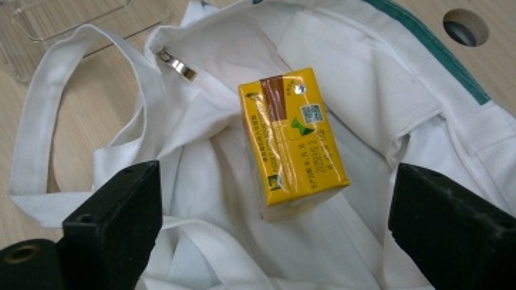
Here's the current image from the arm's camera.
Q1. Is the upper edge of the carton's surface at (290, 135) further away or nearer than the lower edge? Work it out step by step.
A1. Normal (right, down, forward): (-0.01, -0.30, -0.96)
Result: further away

